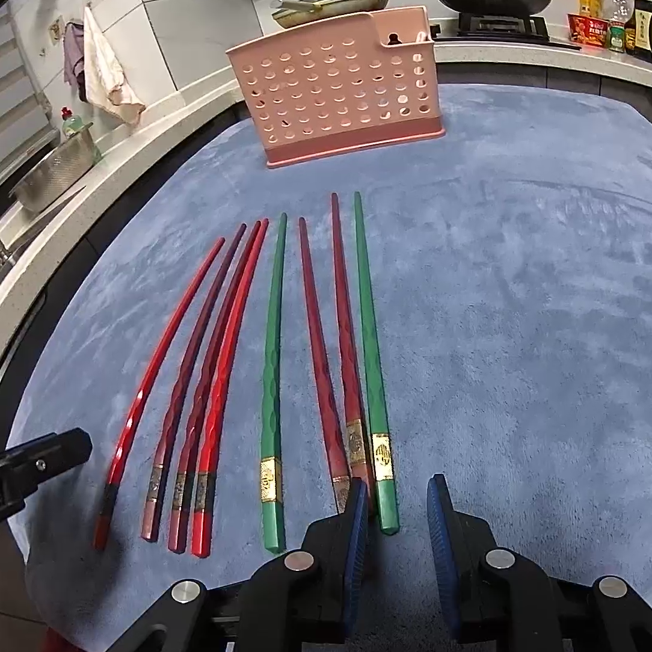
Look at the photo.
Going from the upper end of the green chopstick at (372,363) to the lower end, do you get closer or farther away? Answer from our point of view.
closer
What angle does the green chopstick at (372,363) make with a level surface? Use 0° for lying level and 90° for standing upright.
1 deg
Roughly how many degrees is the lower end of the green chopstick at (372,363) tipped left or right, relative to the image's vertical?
6 deg right
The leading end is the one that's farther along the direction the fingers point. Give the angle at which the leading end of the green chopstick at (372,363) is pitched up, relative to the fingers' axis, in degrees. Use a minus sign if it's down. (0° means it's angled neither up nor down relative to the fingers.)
44
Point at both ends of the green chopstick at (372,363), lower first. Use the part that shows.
(390,534) and (357,192)
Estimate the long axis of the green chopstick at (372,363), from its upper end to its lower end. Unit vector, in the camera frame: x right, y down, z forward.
[0.00, 0.74, -0.68]
